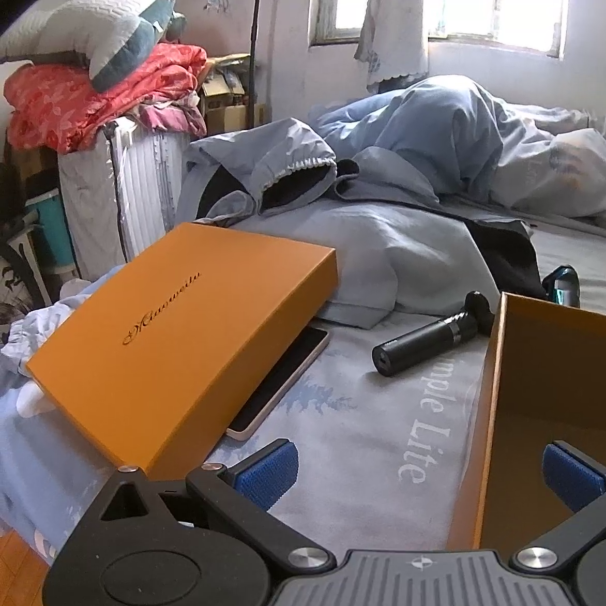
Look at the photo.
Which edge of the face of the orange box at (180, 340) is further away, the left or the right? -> Left.
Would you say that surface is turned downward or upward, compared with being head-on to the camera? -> Up.
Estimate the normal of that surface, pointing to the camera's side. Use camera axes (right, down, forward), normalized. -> x=-0.12, y=-0.78, z=-0.61
